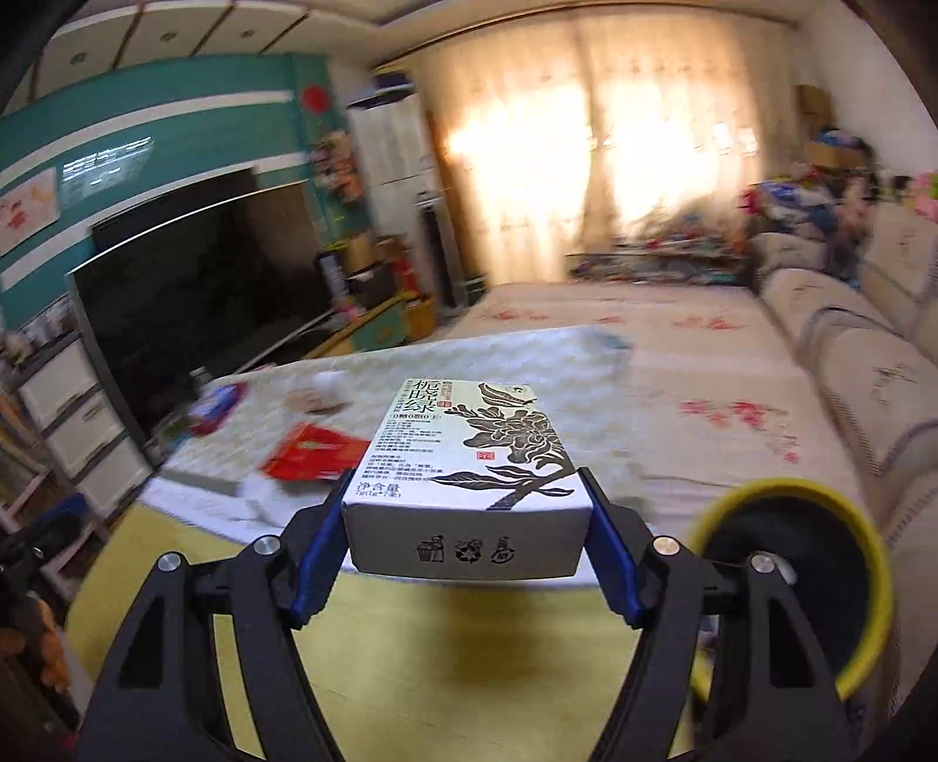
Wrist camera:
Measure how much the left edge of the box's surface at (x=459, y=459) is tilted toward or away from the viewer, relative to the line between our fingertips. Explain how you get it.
Normal (right, down, forward): [0.02, -0.95, -0.31]
Line between the fingertips: [1.00, 0.00, 0.01]
Result: toward by 1°
